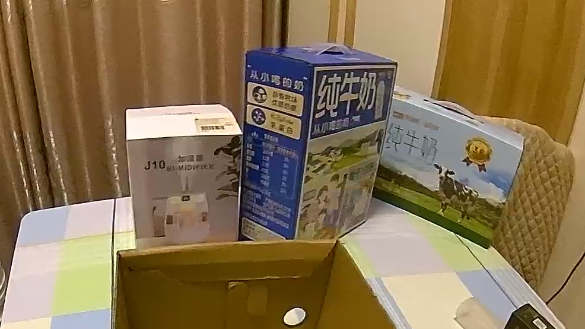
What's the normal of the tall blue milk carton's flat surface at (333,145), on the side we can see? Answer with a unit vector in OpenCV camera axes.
(0.80, 0.31, -0.52)
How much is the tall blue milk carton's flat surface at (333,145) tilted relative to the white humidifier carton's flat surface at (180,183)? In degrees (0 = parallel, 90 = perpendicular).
35 deg
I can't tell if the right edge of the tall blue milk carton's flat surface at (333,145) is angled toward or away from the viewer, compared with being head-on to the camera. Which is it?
away from the viewer
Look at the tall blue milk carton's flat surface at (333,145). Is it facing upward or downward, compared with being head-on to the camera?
downward
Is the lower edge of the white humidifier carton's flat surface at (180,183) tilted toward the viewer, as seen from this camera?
no
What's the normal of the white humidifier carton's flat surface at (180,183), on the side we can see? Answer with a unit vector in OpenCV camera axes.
(0.30, 0.39, -0.87)
